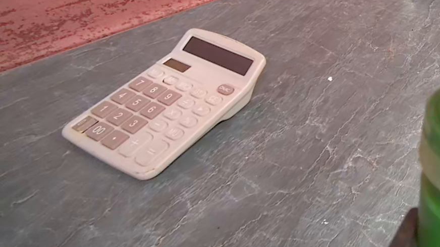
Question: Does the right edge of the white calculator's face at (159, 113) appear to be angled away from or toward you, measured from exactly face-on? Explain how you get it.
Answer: Normal (right, down, forward): (-0.38, -0.60, -0.71)
Result: toward me

